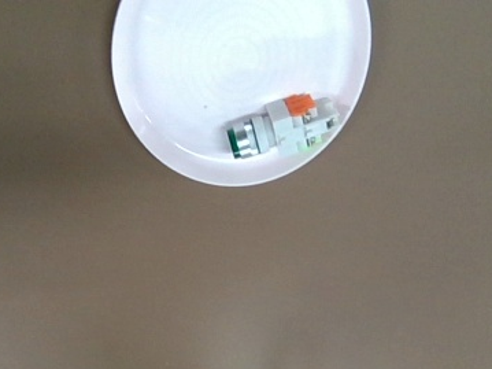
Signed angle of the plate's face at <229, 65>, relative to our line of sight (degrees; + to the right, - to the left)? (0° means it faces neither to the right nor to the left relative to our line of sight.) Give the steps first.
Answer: Normal (right, down, forward): (0.14, 0.44, -0.89)
Result: 7
